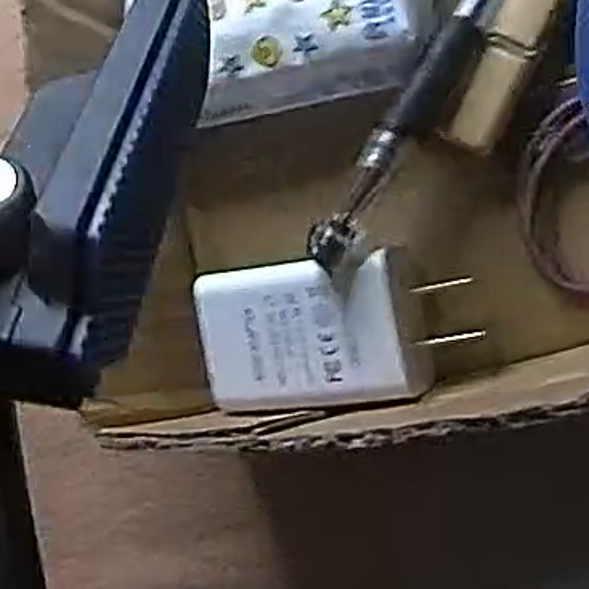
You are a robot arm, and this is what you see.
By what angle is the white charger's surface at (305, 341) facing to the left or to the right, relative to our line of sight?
To the left by 23 degrees
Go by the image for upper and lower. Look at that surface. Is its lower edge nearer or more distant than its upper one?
More distant
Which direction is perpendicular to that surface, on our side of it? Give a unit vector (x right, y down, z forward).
(-0.39, 0.13, -0.91)
